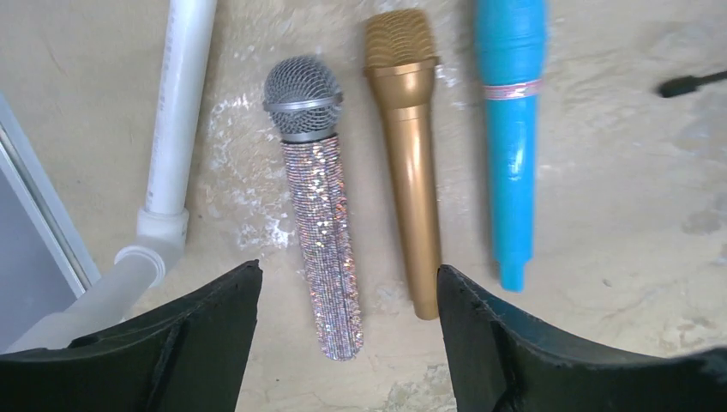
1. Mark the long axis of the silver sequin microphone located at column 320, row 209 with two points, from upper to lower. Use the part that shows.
column 295, row 56 and column 345, row 360
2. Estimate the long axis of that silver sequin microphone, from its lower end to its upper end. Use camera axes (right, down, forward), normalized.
(-0.10, -0.91, -0.40)
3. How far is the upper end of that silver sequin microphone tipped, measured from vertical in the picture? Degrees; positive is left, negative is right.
9
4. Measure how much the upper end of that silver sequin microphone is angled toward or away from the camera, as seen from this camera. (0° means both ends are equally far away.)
28 degrees toward
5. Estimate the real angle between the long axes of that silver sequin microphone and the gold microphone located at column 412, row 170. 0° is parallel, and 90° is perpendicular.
5 degrees
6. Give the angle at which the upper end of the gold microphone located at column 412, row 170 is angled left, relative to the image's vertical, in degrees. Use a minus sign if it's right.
6
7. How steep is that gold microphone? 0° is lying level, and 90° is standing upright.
6 degrees
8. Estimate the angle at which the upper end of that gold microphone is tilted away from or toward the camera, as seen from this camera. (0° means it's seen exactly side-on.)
26 degrees toward
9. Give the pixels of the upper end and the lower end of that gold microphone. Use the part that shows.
column 395, row 11 and column 427, row 319
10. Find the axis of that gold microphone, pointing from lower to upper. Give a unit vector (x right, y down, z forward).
(-0.16, -0.88, -0.45)
